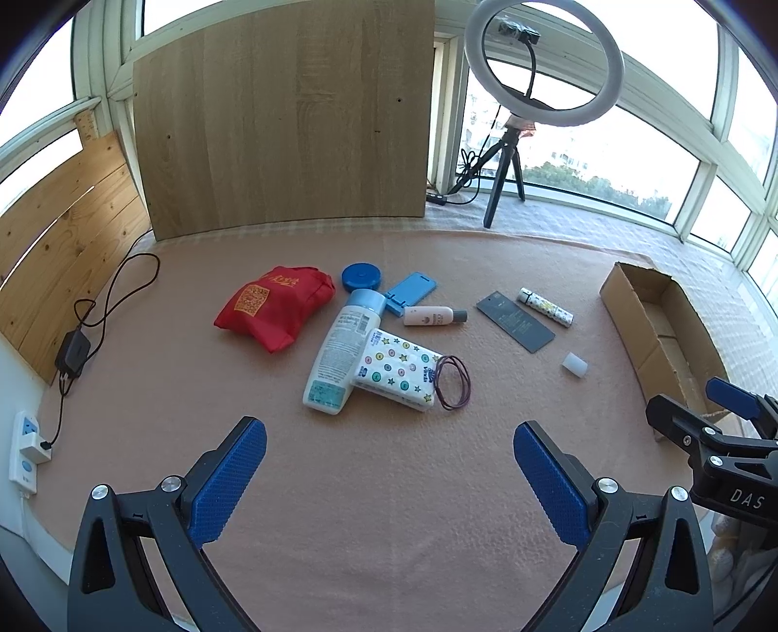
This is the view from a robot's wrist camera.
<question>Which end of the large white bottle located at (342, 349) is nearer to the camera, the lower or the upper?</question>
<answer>the lower end</answer>
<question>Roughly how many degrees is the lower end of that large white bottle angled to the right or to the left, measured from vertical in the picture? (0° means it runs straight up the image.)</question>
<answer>24° to the left</answer>
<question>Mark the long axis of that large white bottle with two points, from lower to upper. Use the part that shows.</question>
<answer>(317, 410) and (369, 288)</answer>
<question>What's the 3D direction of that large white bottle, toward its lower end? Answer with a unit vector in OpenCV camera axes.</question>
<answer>(-0.28, 0.76, -0.59)</answer>
